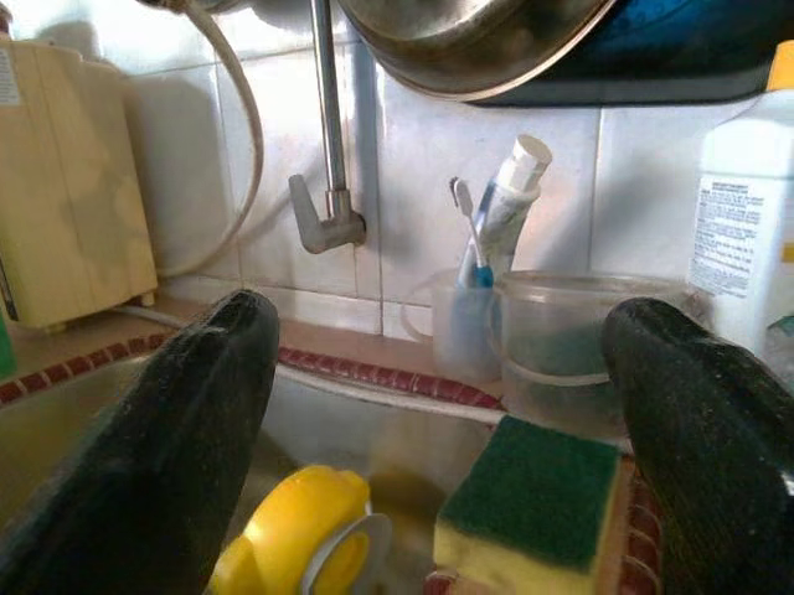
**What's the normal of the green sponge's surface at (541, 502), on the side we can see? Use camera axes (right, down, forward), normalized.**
(-0.08, -0.93, -0.36)

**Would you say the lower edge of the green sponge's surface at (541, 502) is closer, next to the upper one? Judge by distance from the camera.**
Yep

